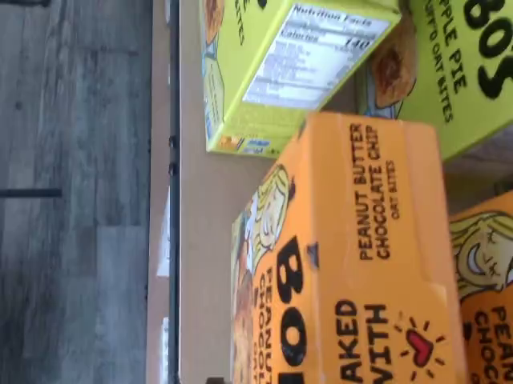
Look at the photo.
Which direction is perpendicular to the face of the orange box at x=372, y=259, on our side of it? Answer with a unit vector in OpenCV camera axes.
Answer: x=0.19, y=-0.32, z=-0.93
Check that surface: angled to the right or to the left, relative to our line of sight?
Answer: Right.
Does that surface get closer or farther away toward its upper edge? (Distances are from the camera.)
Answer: Farther away.
